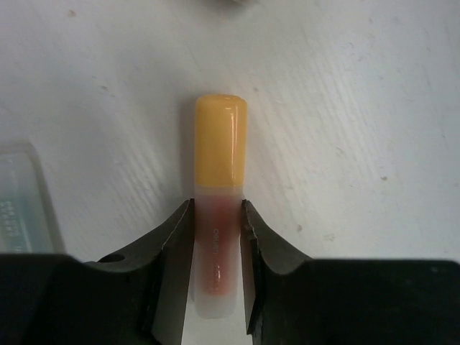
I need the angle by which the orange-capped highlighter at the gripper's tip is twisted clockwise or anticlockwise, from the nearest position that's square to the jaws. 2 degrees clockwise.
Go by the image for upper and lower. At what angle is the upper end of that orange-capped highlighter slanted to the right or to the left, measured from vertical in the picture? 2 degrees right.
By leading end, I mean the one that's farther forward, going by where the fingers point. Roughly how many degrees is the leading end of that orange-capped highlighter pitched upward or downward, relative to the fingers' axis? 53 degrees up.
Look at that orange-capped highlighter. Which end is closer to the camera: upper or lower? Upper.
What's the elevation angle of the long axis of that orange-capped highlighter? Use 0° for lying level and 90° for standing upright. 0 degrees.
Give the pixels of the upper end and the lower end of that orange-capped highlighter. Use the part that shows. (221,94) and (215,318)
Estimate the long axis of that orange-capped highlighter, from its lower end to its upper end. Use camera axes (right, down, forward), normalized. (0.04, -0.97, -0.23)
